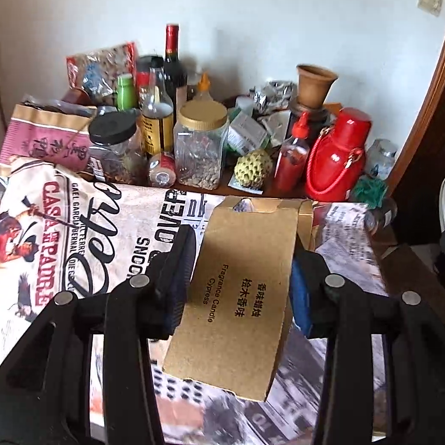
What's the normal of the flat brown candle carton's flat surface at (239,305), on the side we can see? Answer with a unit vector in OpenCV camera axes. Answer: [-0.22, -0.37, -0.90]
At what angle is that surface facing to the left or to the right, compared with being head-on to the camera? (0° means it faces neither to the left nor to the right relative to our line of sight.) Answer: 9 degrees left.
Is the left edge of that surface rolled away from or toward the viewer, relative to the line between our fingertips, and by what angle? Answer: 10 degrees away.
